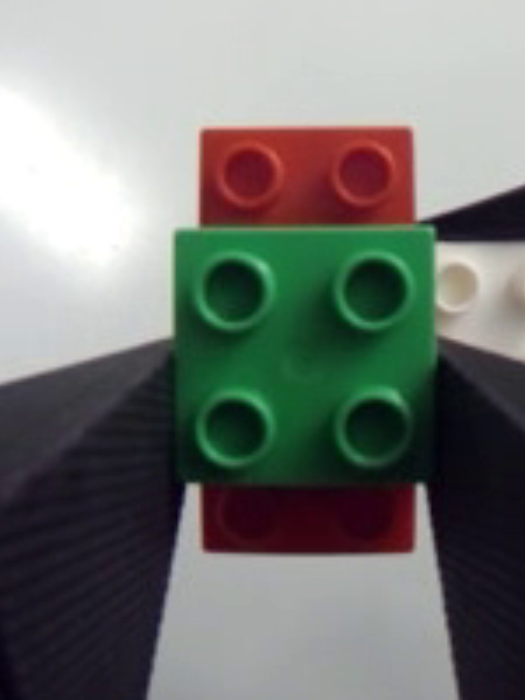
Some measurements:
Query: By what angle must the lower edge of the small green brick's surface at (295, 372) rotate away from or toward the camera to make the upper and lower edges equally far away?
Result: Turn it 2 degrees toward the camera.
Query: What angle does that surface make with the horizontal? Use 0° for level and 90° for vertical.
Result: 37 degrees.
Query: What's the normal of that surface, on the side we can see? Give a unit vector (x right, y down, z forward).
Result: x=-0.04, y=0.00, z=-1.00
